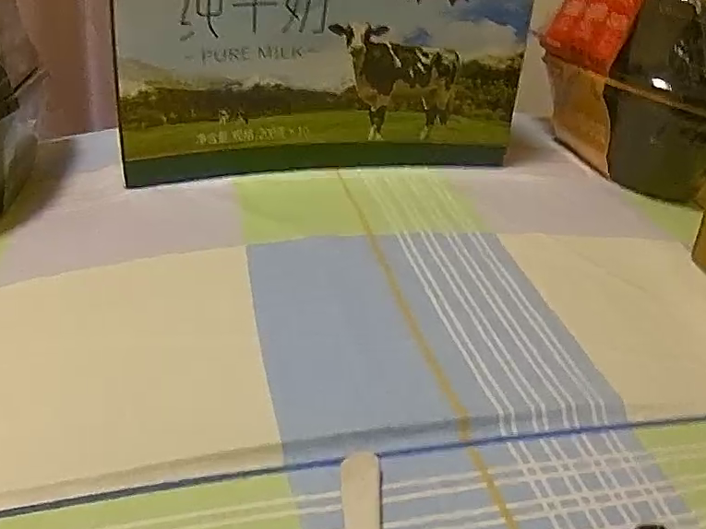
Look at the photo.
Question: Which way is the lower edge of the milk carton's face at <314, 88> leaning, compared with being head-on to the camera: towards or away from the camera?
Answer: away

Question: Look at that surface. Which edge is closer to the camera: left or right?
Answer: left

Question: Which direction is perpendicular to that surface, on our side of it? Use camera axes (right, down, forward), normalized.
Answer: [0.27, 0.45, -0.85]

